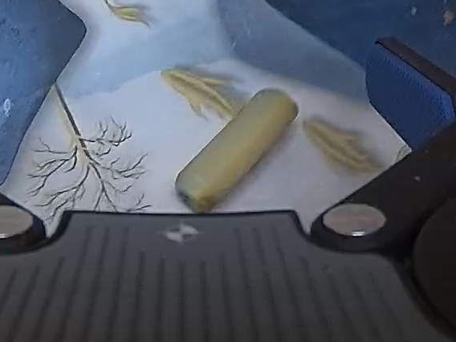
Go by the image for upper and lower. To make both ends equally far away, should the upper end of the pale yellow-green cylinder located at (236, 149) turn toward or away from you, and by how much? turn it toward me by 21 deg
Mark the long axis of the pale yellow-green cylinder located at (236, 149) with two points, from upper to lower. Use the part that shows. (285, 93) and (185, 204)
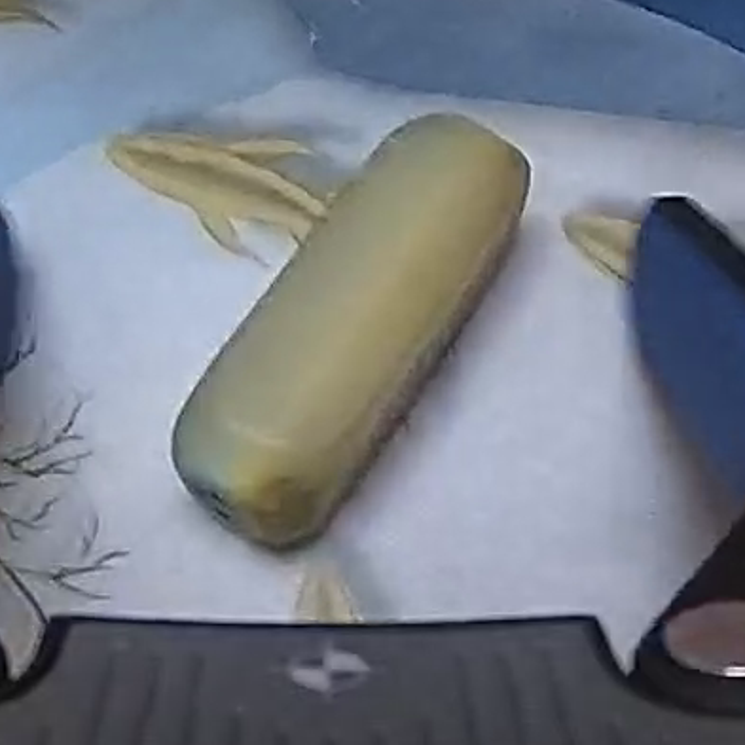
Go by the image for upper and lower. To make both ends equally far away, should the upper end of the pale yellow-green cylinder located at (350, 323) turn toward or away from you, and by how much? turn it toward me by 23 deg
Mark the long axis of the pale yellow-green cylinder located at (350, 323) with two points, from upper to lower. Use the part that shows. (474, 122) and (223, 520)
